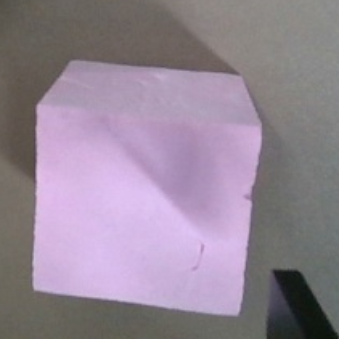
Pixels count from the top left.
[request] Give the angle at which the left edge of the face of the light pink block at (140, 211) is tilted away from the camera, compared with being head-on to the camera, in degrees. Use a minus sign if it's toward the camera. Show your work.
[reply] Normal (right, down, forward): [-0.03, 0.38, -0.93]
Result: 4
